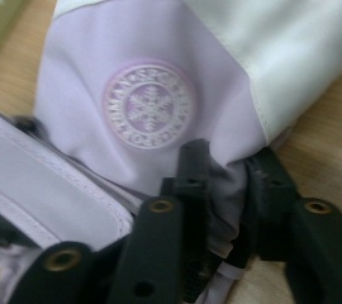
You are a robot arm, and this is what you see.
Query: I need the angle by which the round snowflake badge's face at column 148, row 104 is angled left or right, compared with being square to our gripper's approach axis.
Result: Right by 2 deg
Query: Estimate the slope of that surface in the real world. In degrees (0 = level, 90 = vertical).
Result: 45 deg
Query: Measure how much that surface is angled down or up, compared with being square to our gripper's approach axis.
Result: Down by 2 deg
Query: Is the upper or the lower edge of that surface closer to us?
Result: The upper edge
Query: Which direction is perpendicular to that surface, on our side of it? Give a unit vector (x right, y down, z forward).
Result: (-0.05, 0.34, -0.94)
